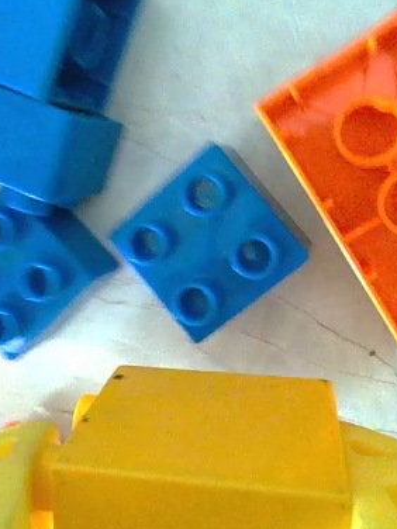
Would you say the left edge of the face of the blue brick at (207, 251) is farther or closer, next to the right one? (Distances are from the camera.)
farther
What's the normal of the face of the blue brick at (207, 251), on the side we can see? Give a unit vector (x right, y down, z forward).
[-0.18, 0.14, -0.98]
